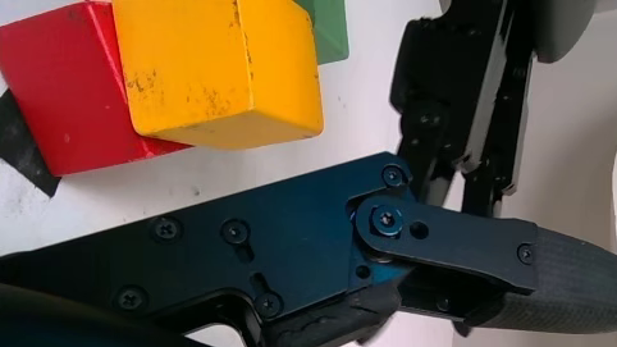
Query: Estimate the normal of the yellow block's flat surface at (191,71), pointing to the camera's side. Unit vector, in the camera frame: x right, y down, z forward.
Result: [-0.49, -0.01, -0.87]
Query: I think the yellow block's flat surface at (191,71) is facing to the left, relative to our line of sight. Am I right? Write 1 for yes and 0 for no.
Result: 1
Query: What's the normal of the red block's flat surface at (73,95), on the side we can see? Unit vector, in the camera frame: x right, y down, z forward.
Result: [-0.44, 0.19, -0.88]
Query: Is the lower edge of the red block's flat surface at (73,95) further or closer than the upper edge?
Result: further
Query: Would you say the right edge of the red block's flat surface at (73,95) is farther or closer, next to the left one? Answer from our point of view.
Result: closer
